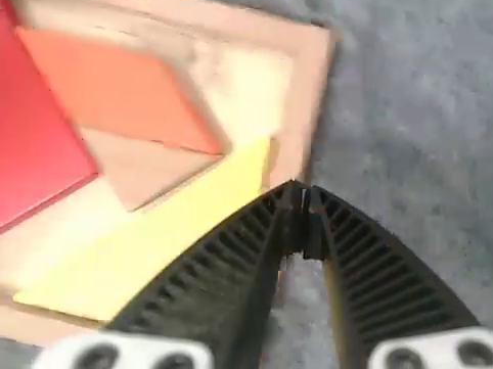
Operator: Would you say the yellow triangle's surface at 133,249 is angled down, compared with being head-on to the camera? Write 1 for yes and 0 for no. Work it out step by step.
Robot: Normal (right, down, forward): (-0.22, 0.08, -0.97)
Result: 1
